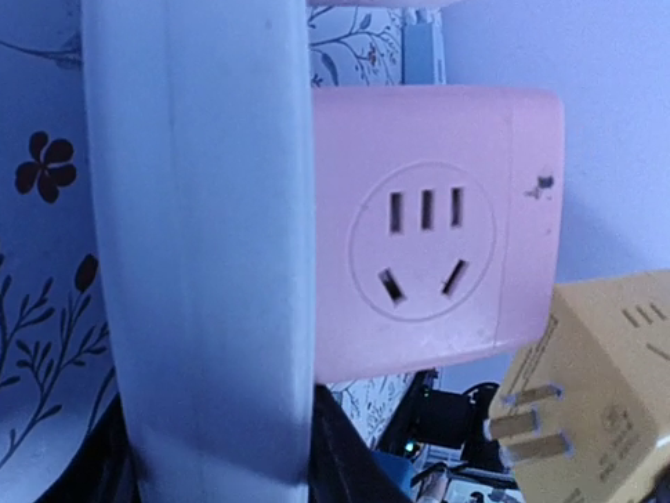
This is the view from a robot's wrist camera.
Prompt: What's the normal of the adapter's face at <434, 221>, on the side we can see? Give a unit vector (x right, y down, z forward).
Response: x=0.29, y=0.29, z=-0.91

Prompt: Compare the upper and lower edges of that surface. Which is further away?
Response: lower

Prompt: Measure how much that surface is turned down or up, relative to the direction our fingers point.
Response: 18° up

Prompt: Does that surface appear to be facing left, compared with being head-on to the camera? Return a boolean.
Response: false

